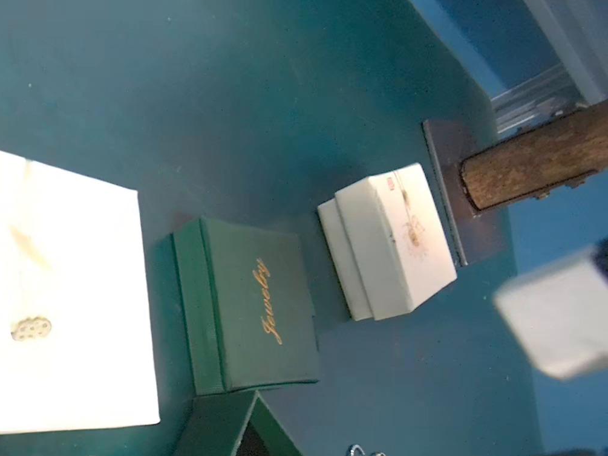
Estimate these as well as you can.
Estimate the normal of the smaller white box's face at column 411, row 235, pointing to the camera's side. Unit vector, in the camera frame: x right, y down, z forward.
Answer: (0.85, -0.30, -0.44)
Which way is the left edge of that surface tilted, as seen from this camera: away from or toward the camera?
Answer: Toward
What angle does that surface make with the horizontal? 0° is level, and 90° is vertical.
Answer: 1°
